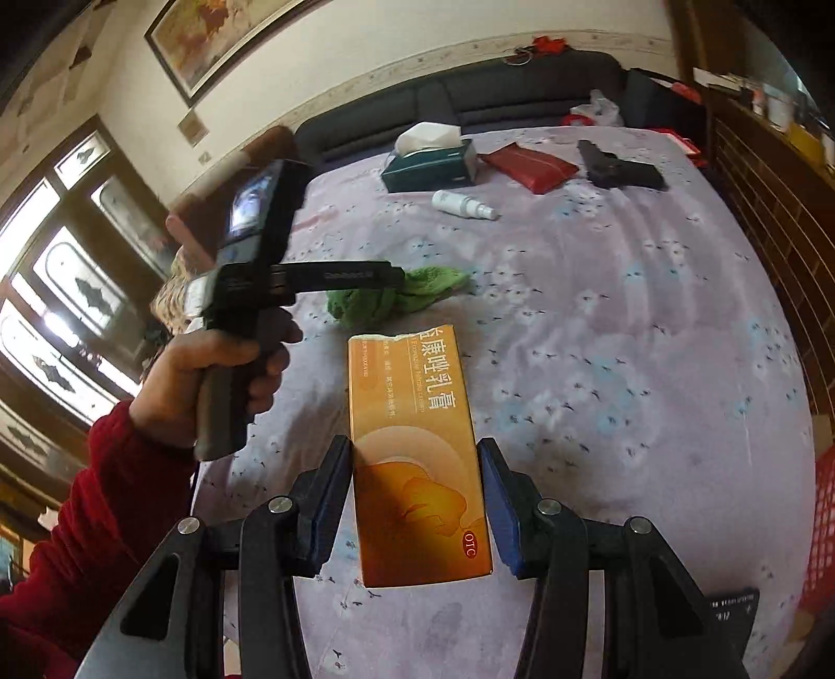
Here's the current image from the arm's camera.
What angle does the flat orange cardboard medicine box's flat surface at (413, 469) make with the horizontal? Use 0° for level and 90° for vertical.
17 deg

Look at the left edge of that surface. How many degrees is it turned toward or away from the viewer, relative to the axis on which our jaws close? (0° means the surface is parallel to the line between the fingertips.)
away from the viewer by 5 deg

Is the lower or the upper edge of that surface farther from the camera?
the upper edge

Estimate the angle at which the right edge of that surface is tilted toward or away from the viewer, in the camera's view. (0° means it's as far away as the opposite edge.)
toward the viewer by 5 deg

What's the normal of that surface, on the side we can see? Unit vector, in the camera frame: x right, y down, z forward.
(-0.07, -0.53, -0.84)

